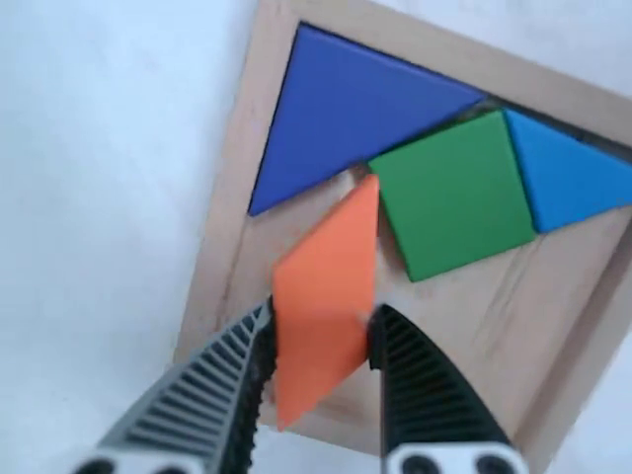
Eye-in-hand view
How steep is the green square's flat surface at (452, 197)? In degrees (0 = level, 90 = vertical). 1°
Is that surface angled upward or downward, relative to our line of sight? down
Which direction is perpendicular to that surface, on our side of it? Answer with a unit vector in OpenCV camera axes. [-0.04, 0.30, -0.95]
